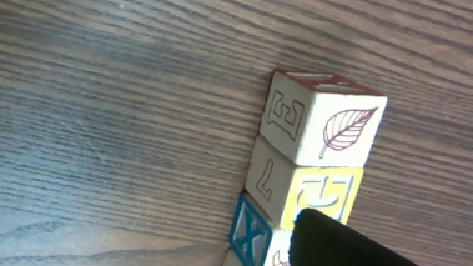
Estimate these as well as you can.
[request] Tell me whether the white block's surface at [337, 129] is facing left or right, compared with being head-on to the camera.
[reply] right
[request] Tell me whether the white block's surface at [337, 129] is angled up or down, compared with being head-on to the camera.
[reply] down
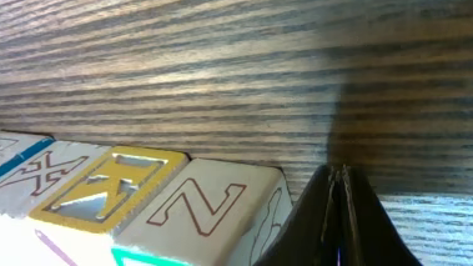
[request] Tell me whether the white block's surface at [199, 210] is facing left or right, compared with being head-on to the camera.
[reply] left
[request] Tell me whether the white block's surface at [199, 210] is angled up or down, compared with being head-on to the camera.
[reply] up
